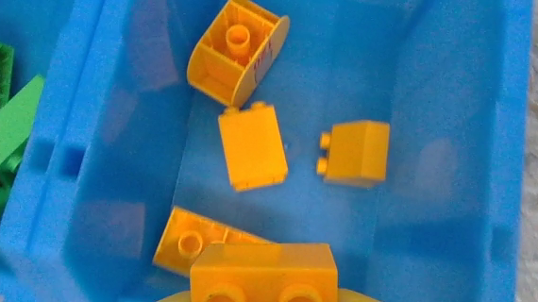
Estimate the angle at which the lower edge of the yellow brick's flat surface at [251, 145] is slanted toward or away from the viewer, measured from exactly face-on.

Toward by 15 degrees.

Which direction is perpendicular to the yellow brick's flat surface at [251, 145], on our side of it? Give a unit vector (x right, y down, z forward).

(0.03, -0.24, -0.97)

